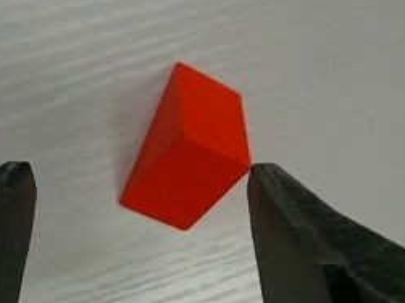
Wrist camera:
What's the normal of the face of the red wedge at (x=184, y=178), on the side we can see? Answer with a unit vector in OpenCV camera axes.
(0.07, 0.66, -0.74)
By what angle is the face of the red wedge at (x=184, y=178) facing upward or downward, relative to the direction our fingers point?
Up by 13 degrees.
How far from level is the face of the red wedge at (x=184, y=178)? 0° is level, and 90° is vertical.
43 degrees.
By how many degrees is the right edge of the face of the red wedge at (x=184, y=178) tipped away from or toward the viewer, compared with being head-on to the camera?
Away by 4 degrees.
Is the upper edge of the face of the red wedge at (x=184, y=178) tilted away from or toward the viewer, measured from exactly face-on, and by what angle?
Toward by 44 degrees.
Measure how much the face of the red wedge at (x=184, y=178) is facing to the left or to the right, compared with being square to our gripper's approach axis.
Right by 1 degree.
